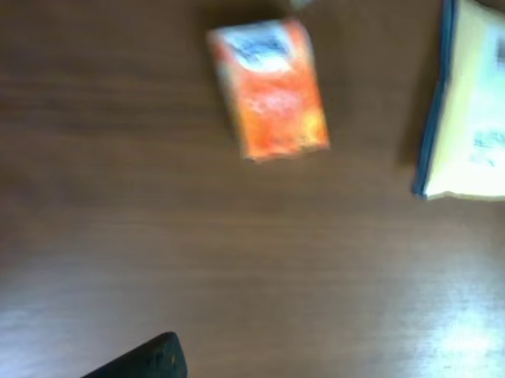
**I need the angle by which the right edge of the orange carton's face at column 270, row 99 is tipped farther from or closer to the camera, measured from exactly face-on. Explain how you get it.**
Normal (right, down, forward): [-0.12, 0.20, -0.97]
Result: closer by 4°

